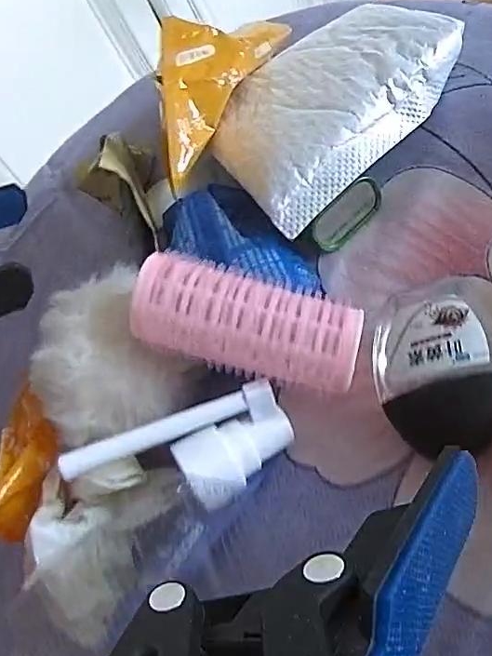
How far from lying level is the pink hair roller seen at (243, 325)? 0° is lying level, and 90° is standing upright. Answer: 33°
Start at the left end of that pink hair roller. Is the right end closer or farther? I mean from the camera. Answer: Closer
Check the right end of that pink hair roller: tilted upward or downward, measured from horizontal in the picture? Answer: Down
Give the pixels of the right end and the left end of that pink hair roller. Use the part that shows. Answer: (356, 358) and (134, 289)
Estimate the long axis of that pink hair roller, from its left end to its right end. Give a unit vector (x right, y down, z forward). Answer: [0.95, 0.27, -0.15]
